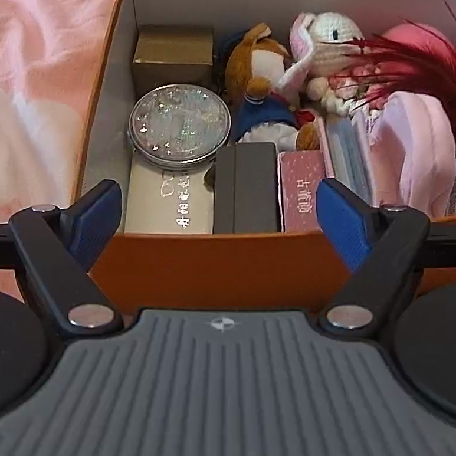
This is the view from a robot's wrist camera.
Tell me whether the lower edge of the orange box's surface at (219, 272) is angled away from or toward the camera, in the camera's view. Away
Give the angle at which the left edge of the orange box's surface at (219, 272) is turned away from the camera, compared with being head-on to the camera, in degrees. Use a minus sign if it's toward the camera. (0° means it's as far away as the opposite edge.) 0
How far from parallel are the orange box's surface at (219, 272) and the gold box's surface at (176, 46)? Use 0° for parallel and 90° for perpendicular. 85 deg
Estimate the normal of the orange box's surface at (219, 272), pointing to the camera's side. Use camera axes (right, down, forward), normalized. [0.01, 0.88, -0.47]
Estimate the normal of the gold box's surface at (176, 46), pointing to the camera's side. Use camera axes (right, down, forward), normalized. [0.04, -0.40, -0.92]
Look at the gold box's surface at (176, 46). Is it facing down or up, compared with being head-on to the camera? Up
